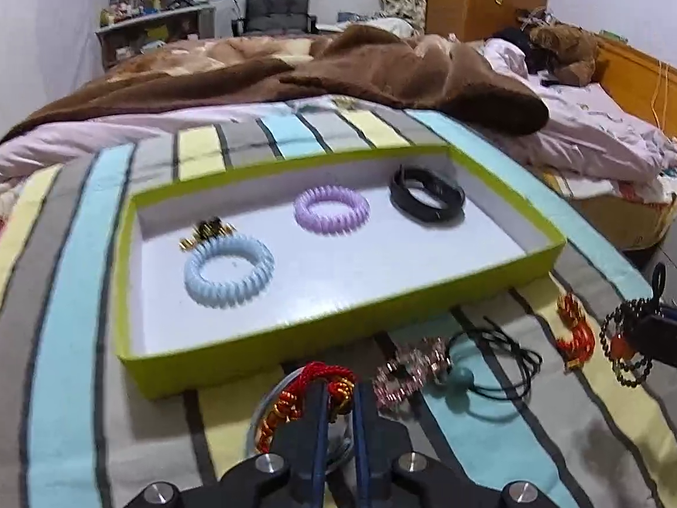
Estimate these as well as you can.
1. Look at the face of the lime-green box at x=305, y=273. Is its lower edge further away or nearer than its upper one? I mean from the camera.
nearer
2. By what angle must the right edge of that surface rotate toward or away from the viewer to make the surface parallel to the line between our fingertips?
turn it 3 deg toward the viewer
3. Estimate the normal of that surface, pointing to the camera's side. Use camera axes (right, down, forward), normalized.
[0.07, -0.75, -0.65]
